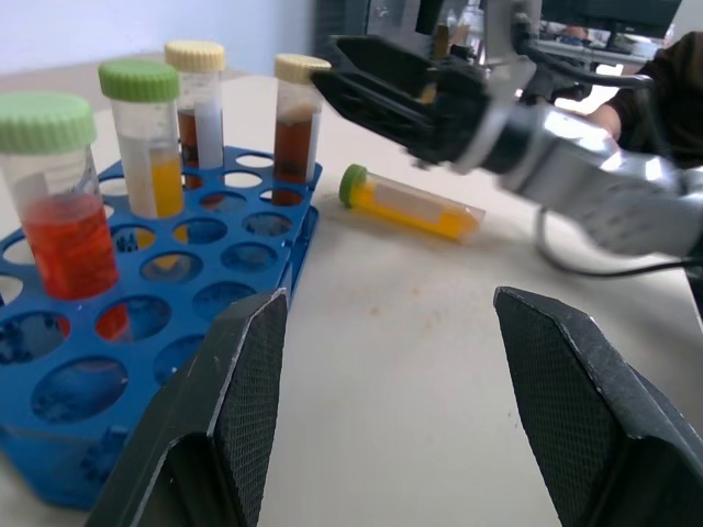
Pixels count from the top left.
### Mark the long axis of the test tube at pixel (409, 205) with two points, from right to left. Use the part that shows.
(478, 229) and (341, 183)

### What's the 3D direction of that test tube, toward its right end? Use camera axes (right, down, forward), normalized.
(0.92, 0.34, -0.20)

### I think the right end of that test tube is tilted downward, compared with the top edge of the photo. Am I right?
Yes

